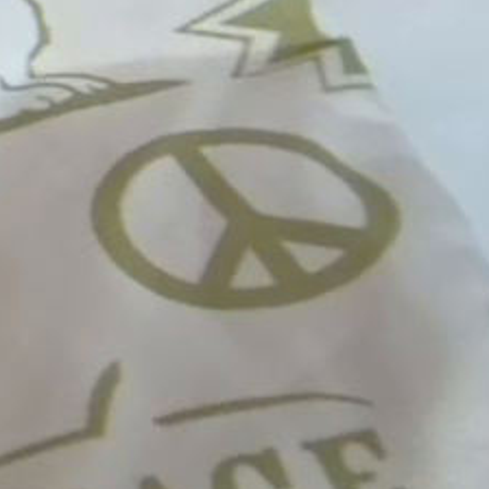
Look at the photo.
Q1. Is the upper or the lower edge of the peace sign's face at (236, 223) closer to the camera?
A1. Lower

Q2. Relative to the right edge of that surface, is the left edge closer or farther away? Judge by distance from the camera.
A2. Farther away

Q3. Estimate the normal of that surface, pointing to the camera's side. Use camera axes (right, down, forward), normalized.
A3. (-0.13, -0.61, -0.78)

